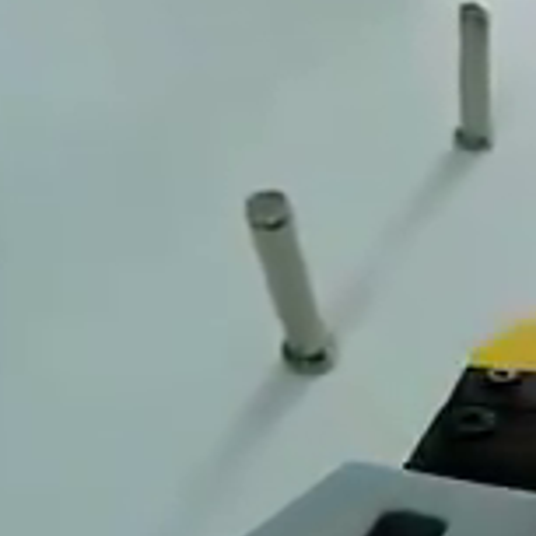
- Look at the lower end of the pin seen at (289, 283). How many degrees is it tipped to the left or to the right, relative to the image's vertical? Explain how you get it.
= Ends: lower (318, 373); upper (265, 192)
Result: 16° right
